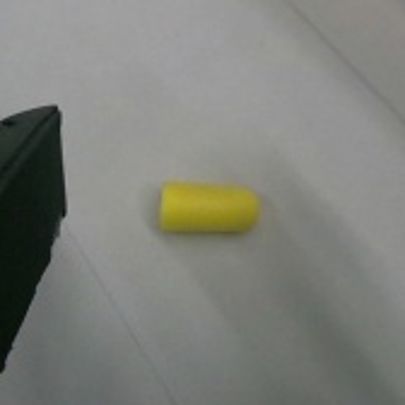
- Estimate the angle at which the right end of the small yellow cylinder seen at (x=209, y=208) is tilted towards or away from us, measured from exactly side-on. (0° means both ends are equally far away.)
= away by 5°
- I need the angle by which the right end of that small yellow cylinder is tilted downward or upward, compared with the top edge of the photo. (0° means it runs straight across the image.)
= down by 4°
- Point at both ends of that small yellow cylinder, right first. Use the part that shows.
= (x=259, y=212) and (x=159, y=205)
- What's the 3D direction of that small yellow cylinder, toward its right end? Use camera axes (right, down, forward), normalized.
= x=1.00, y=0.07, z=0.07
